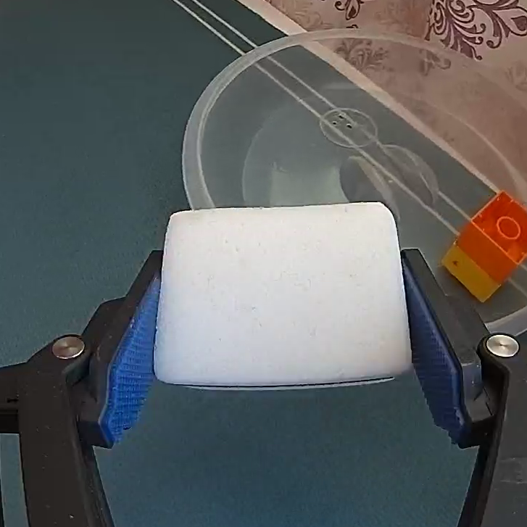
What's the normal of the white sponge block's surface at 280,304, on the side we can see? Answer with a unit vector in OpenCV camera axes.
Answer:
[-0.10, -0.30, -0.95]
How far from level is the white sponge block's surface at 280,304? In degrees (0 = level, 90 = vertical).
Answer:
14°
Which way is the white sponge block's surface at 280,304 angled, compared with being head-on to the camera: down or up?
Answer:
up
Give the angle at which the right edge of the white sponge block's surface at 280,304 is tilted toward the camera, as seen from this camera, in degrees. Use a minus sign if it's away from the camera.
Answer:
4
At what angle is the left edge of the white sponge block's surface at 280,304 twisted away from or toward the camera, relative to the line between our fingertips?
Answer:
4° away from the camera
